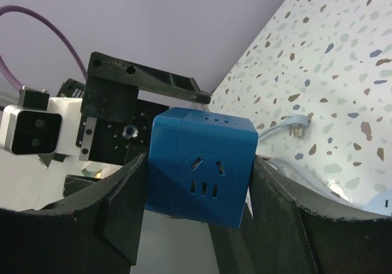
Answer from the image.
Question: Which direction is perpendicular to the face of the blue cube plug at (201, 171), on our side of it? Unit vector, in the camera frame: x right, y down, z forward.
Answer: (-0.09, 0.22, -0.97)

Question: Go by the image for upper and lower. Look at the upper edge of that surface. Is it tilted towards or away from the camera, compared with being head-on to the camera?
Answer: Towards.

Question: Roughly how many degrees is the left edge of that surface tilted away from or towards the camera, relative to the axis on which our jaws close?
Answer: 4 deg away.

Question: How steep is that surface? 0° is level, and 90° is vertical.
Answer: 63 deg.

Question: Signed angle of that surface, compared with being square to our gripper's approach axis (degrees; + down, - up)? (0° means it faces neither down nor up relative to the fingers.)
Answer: -39

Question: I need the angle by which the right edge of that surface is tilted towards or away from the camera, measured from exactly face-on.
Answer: 4 deg towards.

